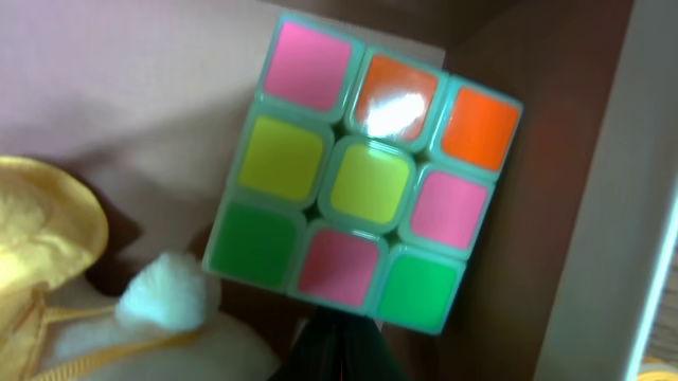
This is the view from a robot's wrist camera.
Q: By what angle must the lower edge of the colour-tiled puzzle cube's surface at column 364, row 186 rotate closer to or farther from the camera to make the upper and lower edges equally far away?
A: Turn it closer to the camera by 7°.
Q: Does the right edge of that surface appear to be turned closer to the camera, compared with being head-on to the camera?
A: No.
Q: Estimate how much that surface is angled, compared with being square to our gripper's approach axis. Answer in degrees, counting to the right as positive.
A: 5
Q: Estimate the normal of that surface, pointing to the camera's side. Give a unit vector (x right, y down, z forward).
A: [0.09, 0.14, -0.99]
